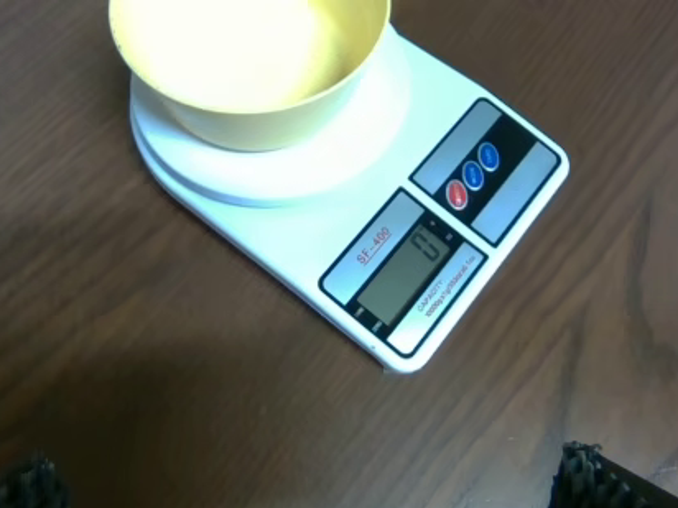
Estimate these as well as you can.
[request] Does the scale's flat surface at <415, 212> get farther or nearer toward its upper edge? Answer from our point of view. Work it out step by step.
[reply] Normal (right, down, forward): [0.13, -0.35, -0.93]
Result: farther
